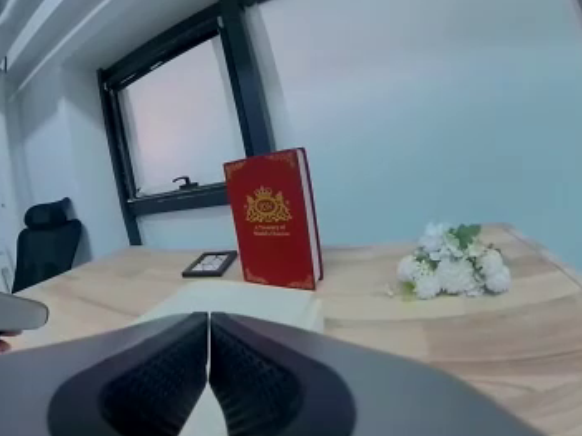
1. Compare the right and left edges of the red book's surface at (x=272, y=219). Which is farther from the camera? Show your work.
Normal (right, down, forward): [-0.43, 0.25, -0.87]
Result: The left edge.
